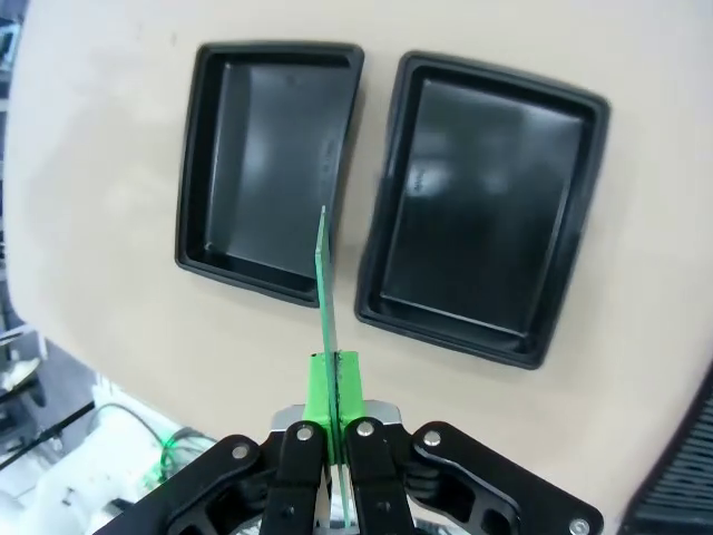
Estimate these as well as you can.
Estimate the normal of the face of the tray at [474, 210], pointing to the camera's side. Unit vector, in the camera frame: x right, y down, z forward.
[-0.30, 0.22, -0.93]
